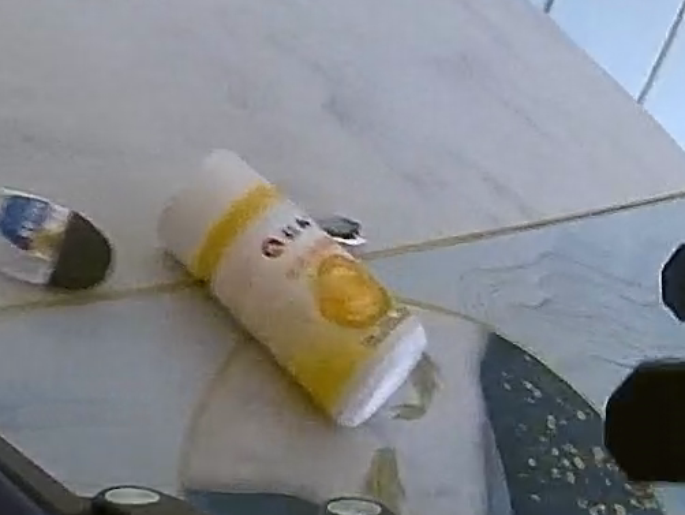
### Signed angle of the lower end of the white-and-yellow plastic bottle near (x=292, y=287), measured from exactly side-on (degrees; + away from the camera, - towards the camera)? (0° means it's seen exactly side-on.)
-16

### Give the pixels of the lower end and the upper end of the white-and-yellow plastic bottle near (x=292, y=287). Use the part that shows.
(x=393, y=395) and (x=187, y=181)

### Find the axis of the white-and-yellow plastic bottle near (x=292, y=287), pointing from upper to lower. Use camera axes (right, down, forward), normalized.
(0.71, 0.66, -0.25)

